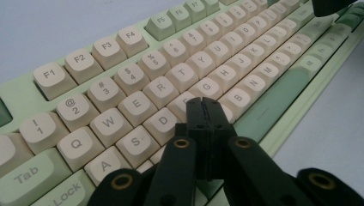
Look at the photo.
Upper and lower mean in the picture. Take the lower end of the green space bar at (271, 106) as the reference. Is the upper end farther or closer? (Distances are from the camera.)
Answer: farther
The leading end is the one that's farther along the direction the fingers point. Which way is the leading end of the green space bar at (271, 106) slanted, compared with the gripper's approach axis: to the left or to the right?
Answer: right
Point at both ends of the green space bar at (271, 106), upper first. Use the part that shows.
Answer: (302, 70) and (243, 138)
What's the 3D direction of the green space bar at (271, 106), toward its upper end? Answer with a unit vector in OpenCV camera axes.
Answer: [0.71, -0.56, 0.43]
